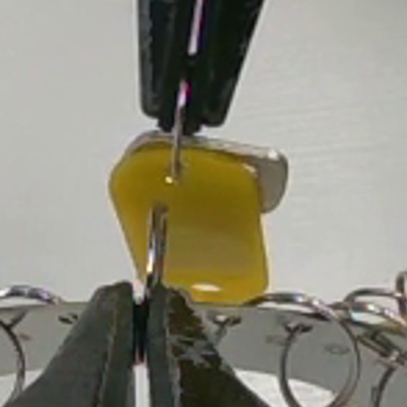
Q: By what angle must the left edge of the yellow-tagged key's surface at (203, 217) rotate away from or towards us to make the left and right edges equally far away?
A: Turn it away from us by 5 degrees
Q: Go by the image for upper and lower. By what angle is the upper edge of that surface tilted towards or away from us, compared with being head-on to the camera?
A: Towards by 46 degrees
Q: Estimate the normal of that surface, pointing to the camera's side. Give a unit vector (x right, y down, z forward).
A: [0.07, 0.71, -0.70]
